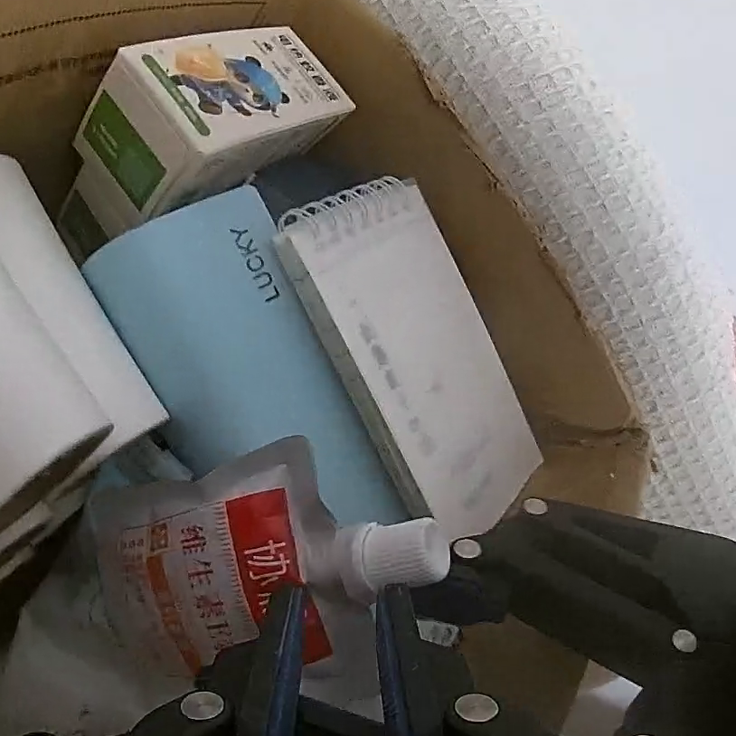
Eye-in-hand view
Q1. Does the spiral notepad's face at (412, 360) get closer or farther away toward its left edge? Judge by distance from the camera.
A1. Closer

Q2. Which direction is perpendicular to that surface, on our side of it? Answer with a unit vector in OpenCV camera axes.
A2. (0.65, -0.17, -0.74)

